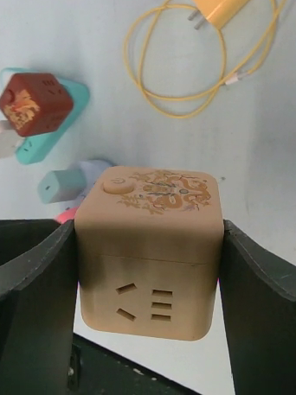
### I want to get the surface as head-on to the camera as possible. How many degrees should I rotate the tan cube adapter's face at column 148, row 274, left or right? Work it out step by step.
Normal (right, down, forward): x=-0.14, y=0.41, z=-0.90
Result: Turn it 10° right.

